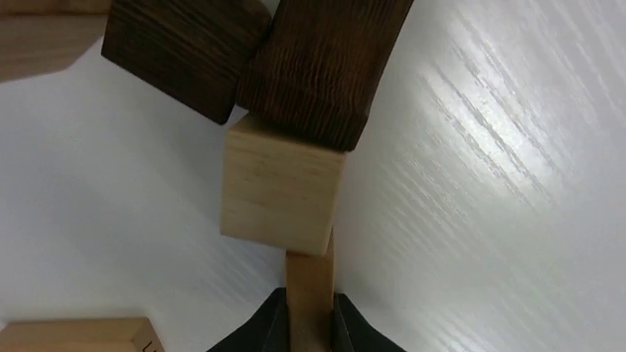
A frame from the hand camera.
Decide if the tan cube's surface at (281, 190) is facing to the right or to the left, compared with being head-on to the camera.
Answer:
left
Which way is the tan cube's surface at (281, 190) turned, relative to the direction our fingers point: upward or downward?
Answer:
up
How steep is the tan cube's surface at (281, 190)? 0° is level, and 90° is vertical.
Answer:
0 degrees
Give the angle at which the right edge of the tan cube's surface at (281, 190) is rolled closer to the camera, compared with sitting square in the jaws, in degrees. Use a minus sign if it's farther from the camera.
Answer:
8
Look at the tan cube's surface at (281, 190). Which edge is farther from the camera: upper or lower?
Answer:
the lower edge
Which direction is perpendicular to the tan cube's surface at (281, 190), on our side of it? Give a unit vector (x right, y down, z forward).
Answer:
x=-0.13, y=0.36, z=-0.93
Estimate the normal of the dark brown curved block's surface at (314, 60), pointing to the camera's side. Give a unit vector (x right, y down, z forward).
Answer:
x=0.01, y=-0.02, z=-1.00
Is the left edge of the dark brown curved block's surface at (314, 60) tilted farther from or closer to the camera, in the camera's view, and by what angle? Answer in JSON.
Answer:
{"direction": "closer", "degrees": 1}
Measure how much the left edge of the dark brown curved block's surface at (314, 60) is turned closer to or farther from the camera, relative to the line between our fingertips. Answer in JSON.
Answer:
{"direction": "none", "degrees": 0}
